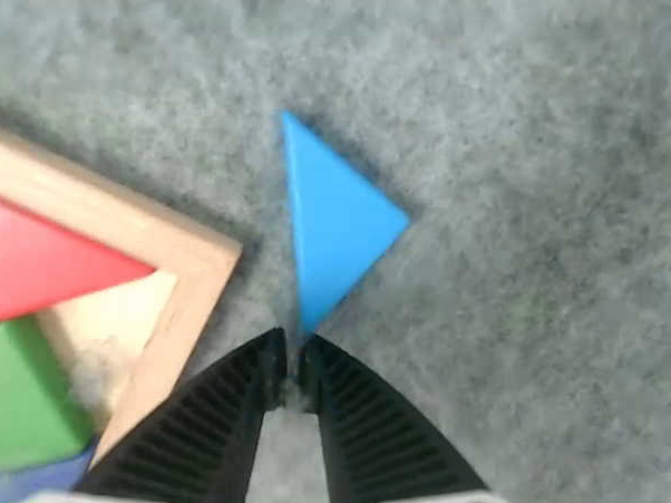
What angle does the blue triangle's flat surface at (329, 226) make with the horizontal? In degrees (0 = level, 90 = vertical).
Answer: 1 deg.
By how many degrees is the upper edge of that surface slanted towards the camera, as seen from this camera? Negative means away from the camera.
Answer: 15
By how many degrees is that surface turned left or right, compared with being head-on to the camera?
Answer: 7 deg right.
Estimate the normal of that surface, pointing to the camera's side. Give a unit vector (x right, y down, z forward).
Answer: (0.12, 0.31, -0.94)
